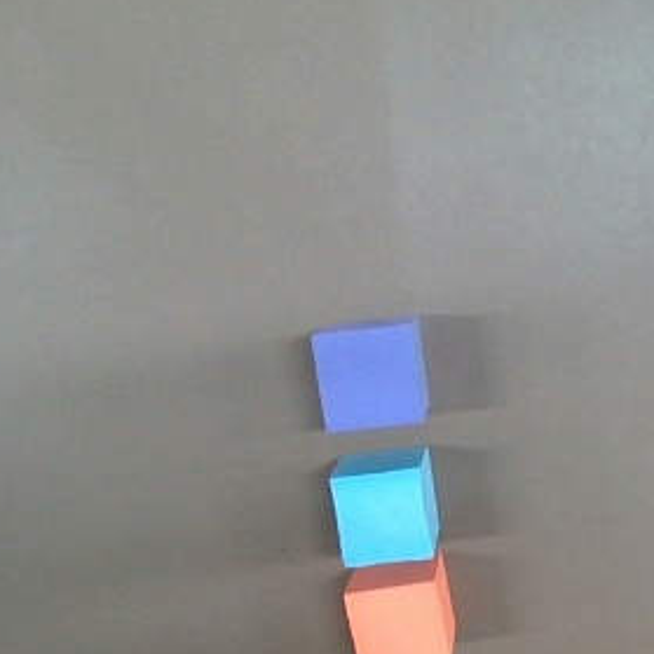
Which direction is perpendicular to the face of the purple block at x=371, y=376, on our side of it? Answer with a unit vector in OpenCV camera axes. [-0.20, 0.12, -0.97]
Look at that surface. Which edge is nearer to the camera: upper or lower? upper
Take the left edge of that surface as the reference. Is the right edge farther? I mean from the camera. nope
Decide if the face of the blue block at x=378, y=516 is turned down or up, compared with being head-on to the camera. down
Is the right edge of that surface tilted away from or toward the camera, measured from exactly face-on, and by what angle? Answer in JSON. {"direction": "toward", "degrees": 8}
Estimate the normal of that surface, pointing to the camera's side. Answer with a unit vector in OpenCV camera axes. [-0.18, 0.09, -0.98]
